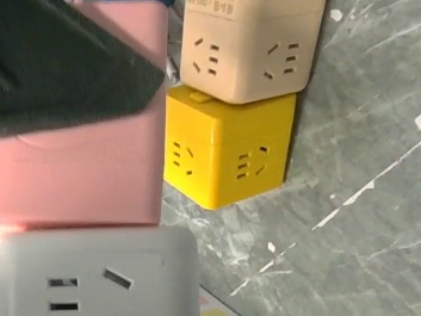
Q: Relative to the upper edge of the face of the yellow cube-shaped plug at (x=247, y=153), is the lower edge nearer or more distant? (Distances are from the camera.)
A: more distant
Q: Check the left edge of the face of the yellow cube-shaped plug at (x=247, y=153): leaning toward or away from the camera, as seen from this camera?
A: toward
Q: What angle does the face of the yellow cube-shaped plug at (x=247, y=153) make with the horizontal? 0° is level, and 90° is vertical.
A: 90 degrees
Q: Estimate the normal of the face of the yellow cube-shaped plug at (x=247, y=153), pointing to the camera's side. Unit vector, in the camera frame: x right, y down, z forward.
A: x=0.61, y=0.35, z=-0.71
